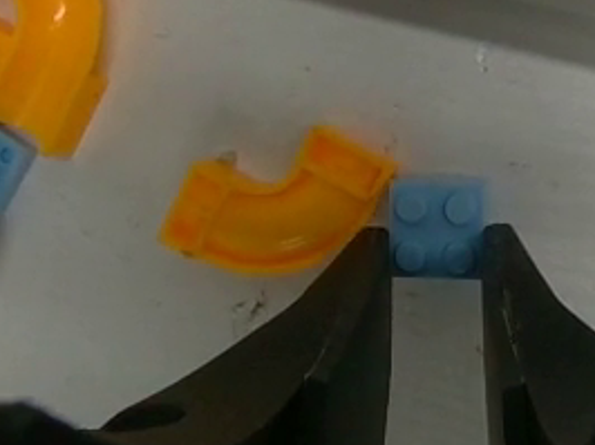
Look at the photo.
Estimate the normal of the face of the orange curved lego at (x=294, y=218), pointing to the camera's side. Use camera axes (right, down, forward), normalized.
x=-0.29, y=0.22, z=-0.93
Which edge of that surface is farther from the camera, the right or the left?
Left.
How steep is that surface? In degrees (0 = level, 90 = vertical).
3°.
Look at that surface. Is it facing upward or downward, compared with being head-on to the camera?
Down.
